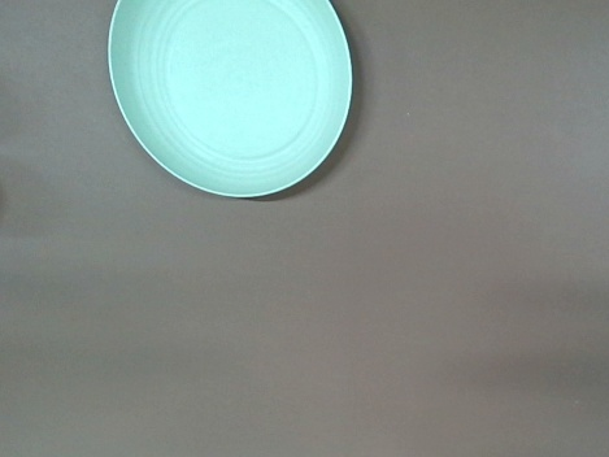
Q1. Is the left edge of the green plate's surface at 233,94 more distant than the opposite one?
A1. Yes.

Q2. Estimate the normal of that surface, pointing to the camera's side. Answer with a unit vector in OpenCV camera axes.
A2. [-0.19, 0.10, -0.98]

